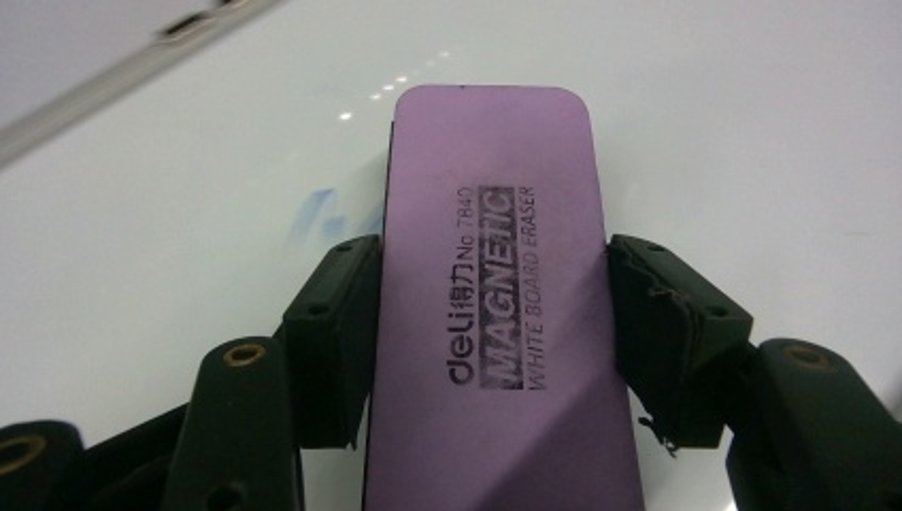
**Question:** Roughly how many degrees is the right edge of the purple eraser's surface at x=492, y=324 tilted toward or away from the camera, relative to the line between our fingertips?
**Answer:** 1° away.

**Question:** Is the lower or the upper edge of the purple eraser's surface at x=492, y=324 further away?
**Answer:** Upper.

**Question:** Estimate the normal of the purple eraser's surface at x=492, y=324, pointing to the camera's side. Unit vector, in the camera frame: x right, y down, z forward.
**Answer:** (0.01, -0.42, -0.91)

